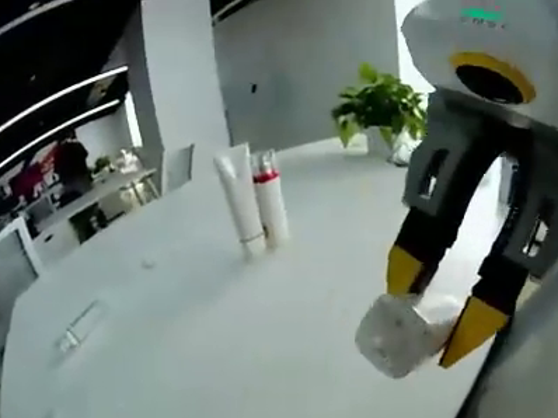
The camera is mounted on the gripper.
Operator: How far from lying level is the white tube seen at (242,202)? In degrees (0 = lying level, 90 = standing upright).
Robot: 88 deg
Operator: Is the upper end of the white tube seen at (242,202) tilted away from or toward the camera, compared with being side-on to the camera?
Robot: toward
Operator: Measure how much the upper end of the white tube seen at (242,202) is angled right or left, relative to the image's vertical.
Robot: 14 deg left
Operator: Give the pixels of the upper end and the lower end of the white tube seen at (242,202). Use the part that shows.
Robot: (230,147) and (256,256)
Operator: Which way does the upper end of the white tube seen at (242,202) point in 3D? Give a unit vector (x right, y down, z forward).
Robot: (-0.19, -0.93, -0.30)
